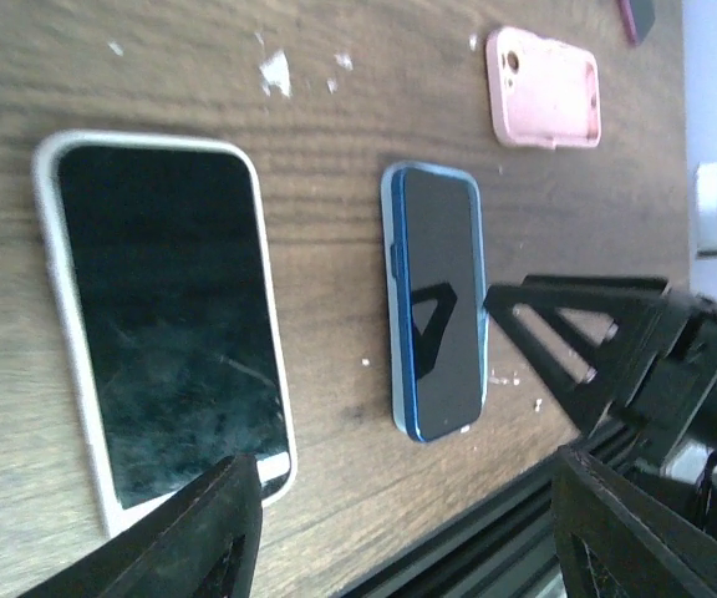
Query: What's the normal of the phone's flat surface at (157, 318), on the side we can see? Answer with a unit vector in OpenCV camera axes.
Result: (0.63, 0.00, -0.78)
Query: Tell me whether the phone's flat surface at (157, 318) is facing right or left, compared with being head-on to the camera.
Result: Right
